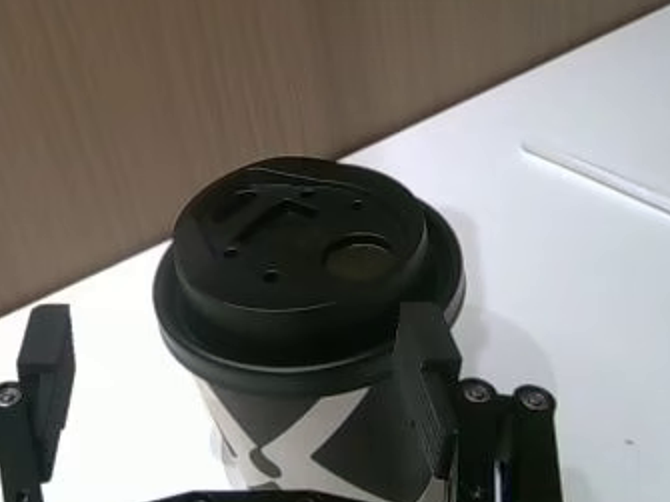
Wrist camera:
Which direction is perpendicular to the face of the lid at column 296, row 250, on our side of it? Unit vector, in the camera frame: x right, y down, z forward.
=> x=-0.12, y=-0.78, z=-0.62
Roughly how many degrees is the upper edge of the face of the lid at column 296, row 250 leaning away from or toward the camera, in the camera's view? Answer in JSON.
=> {"direction": "away", "degrees": 52}
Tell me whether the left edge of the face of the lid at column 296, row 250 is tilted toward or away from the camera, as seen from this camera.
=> away
